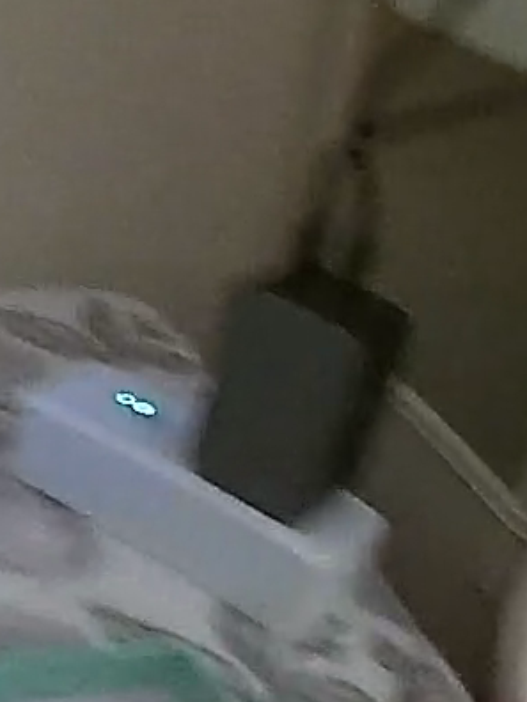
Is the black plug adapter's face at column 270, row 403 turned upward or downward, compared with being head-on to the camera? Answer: down
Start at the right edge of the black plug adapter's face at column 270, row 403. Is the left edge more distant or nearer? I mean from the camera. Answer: more distant
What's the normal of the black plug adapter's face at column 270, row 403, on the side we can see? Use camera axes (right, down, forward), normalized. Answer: x=-0.43, y=0.26, z=-0.86
